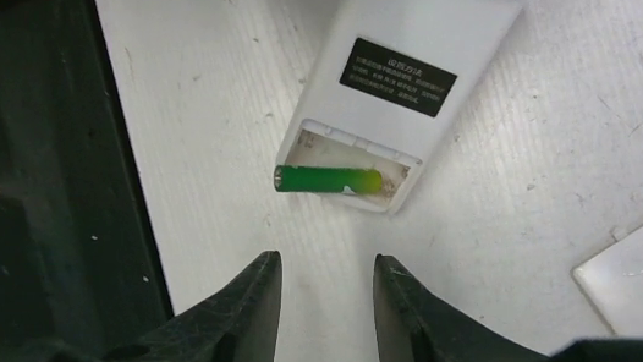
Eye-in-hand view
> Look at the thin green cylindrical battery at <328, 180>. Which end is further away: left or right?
The right end.
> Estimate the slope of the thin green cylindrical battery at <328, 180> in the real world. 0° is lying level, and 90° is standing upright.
31 deg.
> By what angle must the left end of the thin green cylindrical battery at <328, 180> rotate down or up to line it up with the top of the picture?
Turn it down by 3 deg.
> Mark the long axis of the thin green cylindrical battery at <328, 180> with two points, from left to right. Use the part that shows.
<274, 177> and <382, 183>
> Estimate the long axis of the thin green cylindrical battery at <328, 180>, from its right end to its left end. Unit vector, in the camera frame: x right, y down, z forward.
x=-0.95, y=-0.05, z=-0.30
